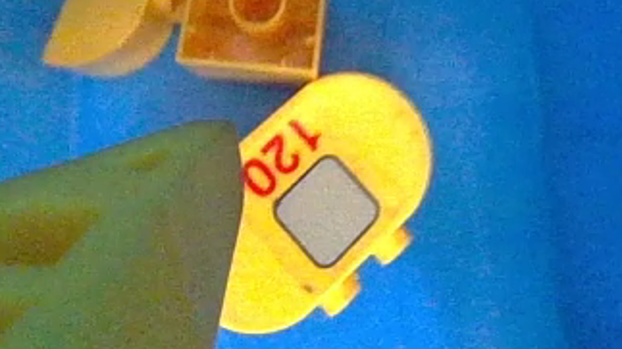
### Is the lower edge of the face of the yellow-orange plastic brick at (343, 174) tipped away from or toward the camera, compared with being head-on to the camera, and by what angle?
2 degrees away

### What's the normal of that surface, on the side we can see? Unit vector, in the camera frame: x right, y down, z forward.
x=-0.02, y=0.03, z=-1.00

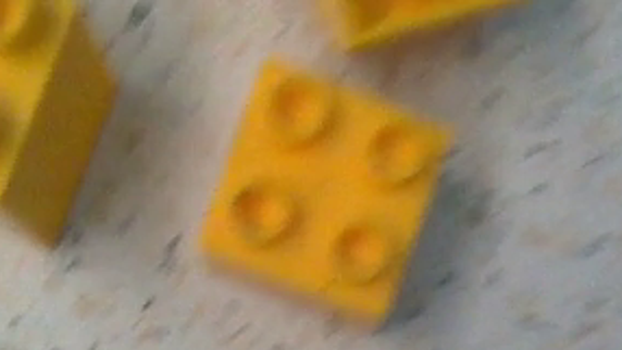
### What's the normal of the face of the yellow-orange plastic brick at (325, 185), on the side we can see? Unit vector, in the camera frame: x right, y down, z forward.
x=0.07, y=-0.27, z=-0.96

